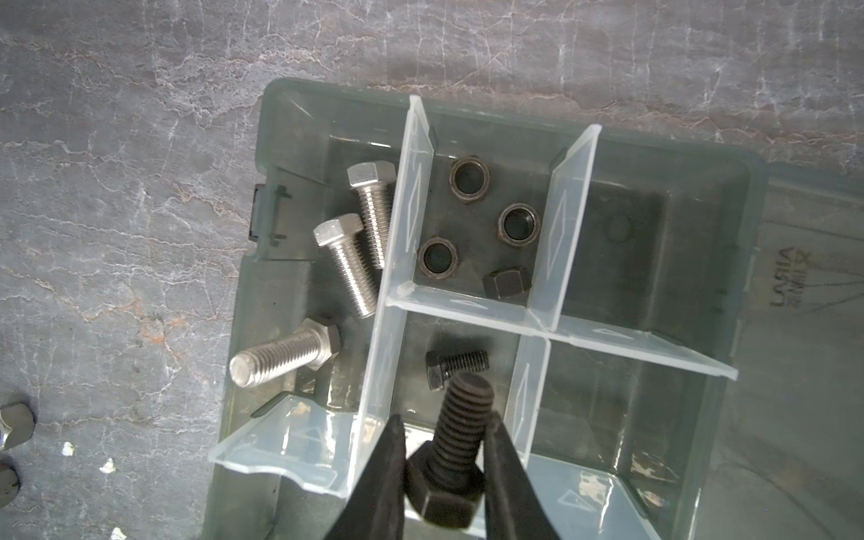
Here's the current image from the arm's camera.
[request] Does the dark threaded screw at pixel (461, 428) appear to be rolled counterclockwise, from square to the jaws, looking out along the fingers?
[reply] no
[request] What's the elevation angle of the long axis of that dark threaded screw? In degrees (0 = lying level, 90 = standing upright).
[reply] 6°
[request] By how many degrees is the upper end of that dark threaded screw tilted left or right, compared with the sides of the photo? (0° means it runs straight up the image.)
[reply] right by 17°
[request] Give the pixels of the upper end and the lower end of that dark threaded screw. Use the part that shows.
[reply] (478, 374) and (442, 488)
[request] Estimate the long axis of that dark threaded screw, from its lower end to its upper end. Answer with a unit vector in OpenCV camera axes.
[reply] x=0.33, y=-0.94, z=0.02
